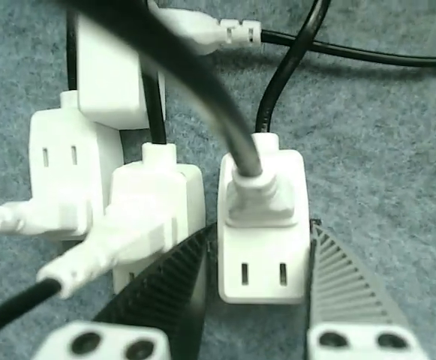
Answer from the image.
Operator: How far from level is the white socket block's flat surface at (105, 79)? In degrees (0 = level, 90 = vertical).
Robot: 5 deg
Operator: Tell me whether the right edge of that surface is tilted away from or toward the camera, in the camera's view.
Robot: toward
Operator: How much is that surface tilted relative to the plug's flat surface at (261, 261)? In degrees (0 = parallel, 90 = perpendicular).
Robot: 5 deg
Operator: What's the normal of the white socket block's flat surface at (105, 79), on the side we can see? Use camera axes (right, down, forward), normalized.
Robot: (-0.19, 0.03, -0.98)
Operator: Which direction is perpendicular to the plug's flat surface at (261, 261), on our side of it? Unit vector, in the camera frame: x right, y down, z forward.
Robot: (-0.13, -0.04, -0.99)
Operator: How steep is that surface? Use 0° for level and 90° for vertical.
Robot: 9 deg
